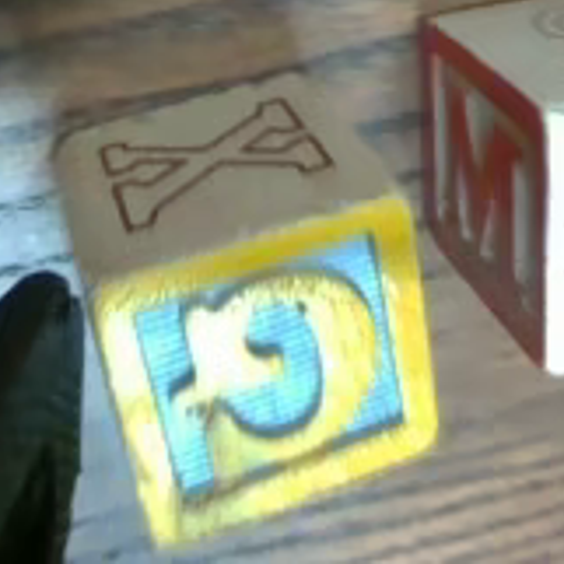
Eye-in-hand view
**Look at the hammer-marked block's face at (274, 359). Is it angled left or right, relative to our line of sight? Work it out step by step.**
Normal (right, down, forward): x=0.27, y=0.50, z=-0.82
Result: right

